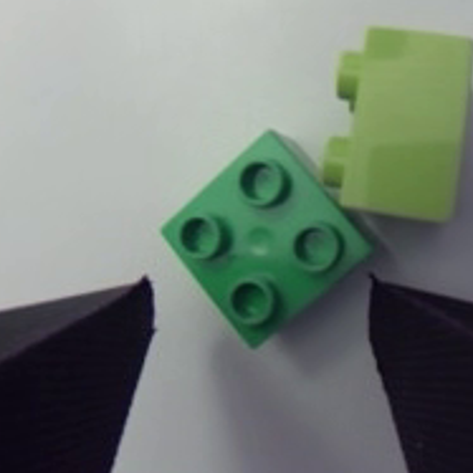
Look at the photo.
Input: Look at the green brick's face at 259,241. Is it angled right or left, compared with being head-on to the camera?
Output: Left.
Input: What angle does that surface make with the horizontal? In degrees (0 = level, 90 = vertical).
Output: 3°.
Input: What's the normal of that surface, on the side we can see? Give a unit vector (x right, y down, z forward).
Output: [-0.27, 0.06, -0.96]
